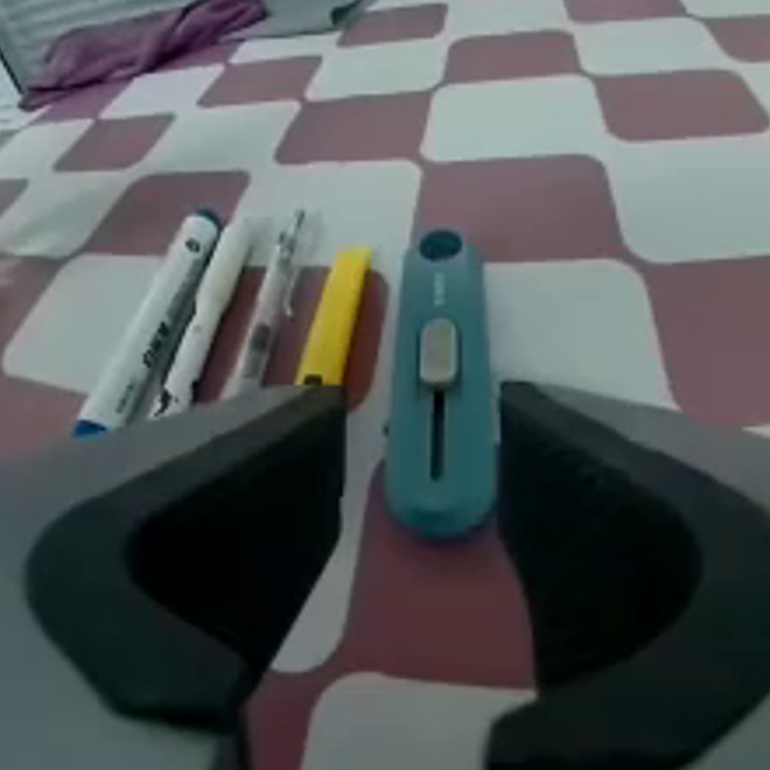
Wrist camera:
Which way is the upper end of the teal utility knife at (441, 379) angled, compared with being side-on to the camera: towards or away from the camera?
away from the camera

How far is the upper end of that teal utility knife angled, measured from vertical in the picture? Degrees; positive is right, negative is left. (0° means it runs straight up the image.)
2

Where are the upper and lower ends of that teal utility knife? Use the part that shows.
(445, 233) and (437, 537)

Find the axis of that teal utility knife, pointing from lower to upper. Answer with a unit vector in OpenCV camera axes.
[0.09, -0.90, 0.42]

